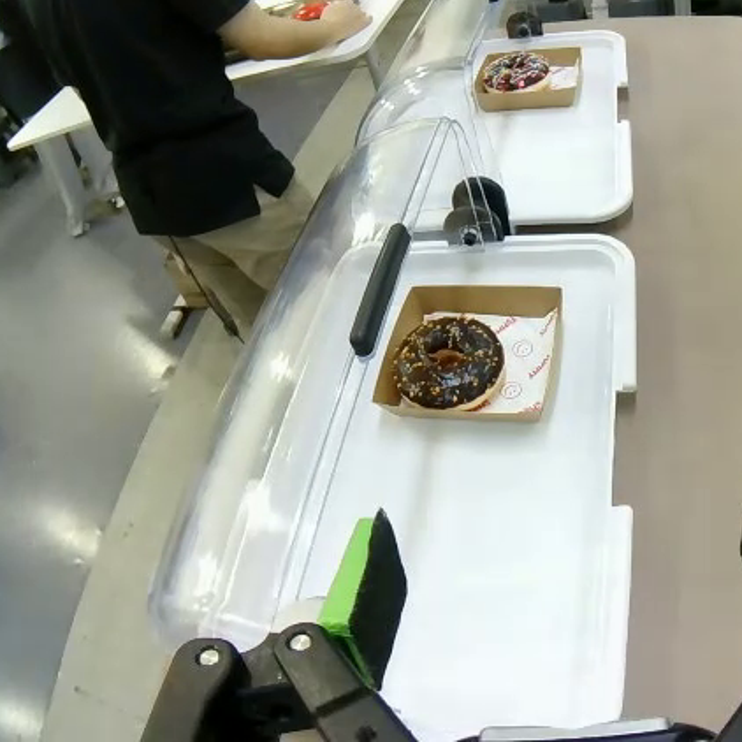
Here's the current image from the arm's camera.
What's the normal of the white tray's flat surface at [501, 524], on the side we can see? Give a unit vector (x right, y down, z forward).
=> x=-0.34, y=-0.60, z=-0.73
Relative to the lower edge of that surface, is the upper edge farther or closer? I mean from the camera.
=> farther
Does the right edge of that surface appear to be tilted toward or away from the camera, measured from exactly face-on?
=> toward
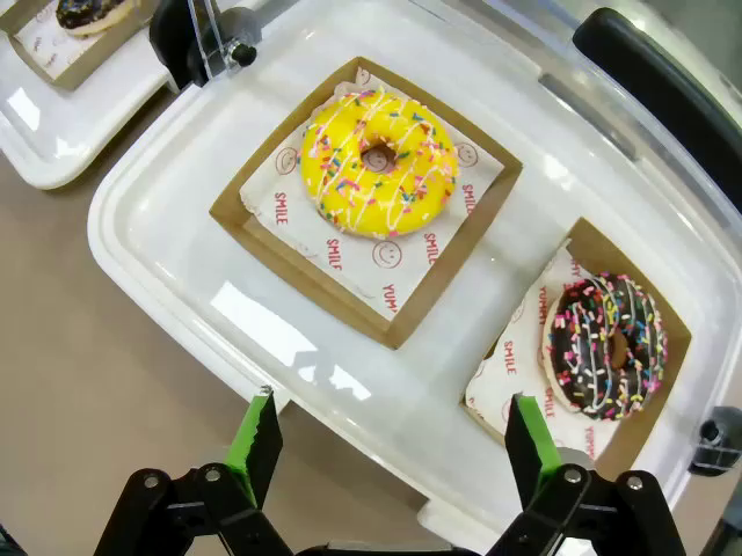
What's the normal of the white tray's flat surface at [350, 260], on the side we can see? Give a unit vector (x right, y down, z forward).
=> x=0.11, y=-0.18, z=-0.98
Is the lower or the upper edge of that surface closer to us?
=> lower
